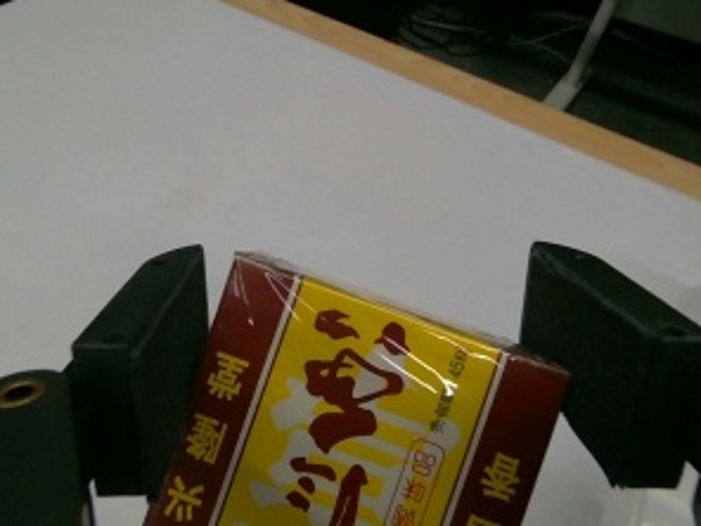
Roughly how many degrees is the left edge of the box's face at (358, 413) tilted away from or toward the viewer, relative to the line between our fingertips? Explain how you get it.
Normal (right, down, forward): [-0.03, 0.03, -1.00]
Line between the fingertips: [1.00, 0.00, 0.06]
Result: away by 5 degrees
